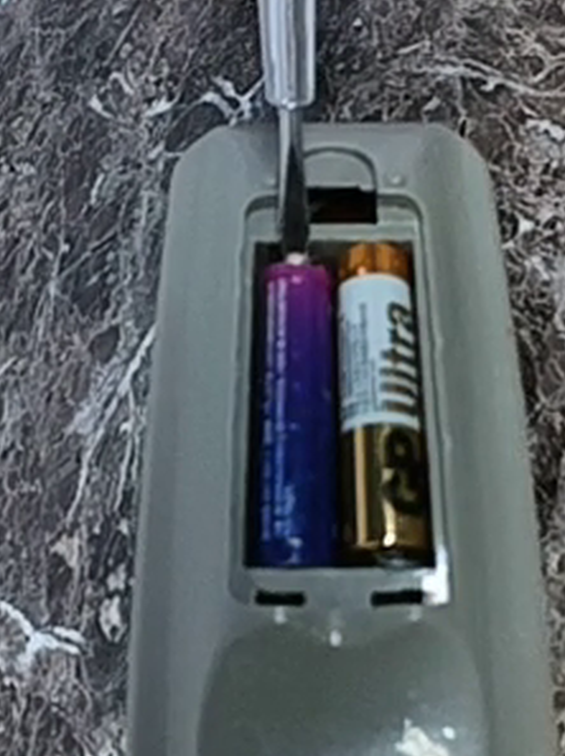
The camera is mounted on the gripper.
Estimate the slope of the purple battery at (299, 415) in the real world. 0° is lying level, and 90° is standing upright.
8°

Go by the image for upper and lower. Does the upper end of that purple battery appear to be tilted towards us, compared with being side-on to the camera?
no

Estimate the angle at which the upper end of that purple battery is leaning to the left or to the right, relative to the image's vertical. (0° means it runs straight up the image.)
0°

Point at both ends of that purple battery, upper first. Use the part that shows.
(299, 263) and (299, 566)

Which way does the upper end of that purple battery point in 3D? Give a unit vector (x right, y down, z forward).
[0.01, -0.89, 0.46]

